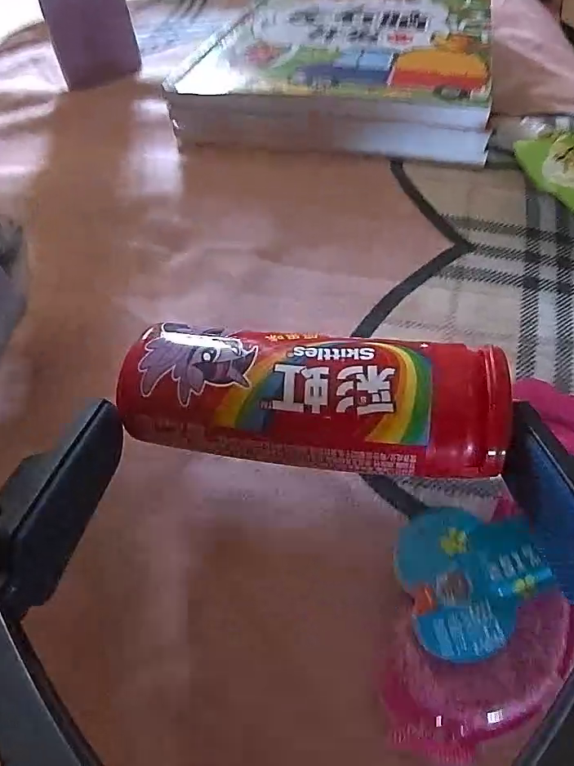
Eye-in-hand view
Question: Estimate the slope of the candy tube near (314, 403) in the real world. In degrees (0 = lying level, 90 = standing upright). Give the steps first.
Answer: Ends: right (512, 414); left (117, 377)
Axis, left to right (right, down, forward): [0.97, 0.09, -0.21]
Up: [-0.15, -0.48, -0.87]
Result: 1 deg.

